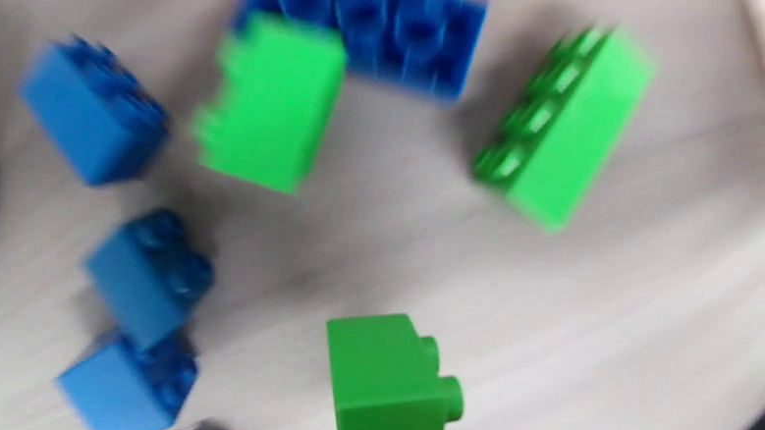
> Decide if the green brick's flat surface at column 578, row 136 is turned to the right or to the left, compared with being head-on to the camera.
right
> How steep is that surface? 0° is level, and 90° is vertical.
1 deg
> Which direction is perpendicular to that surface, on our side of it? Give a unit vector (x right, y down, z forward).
[0.12, 0.15, -0.98]
